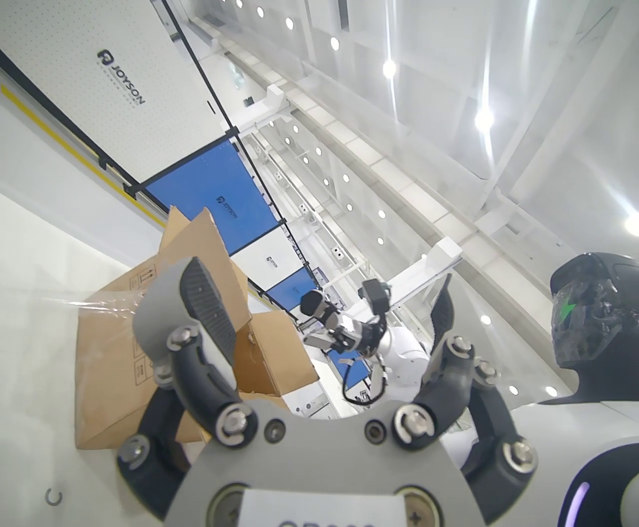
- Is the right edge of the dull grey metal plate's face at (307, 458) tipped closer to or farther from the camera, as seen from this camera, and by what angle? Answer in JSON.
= {"direction": "closer", "degrees": 5}
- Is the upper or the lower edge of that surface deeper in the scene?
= upper
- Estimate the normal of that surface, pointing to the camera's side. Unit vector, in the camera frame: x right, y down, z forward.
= x=-0.05, y=-0.81, z=-0.59
